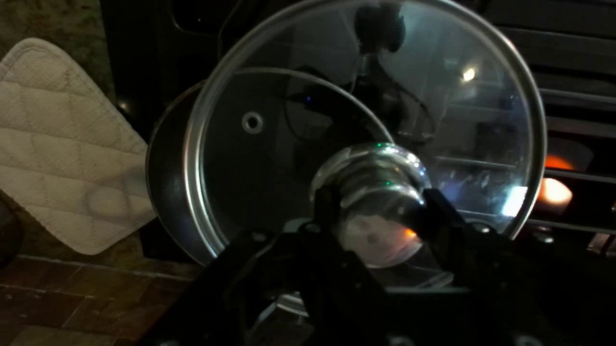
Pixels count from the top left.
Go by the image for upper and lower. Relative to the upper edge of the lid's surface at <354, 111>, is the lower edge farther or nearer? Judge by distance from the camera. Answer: Farther.
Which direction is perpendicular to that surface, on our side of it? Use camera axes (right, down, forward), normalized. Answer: x=0.03, y=0.39, z=-0.92
